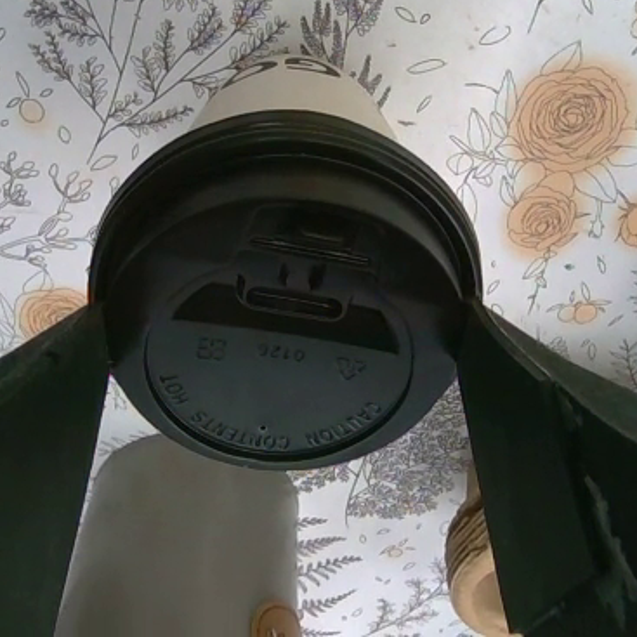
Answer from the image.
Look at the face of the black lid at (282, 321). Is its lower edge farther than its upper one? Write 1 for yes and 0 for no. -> 1
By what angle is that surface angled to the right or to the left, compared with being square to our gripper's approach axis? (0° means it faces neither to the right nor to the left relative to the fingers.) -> Left by 1 degree.
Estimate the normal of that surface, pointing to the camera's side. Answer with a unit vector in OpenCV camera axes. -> x=0.02, y=0.60, z=-0.80
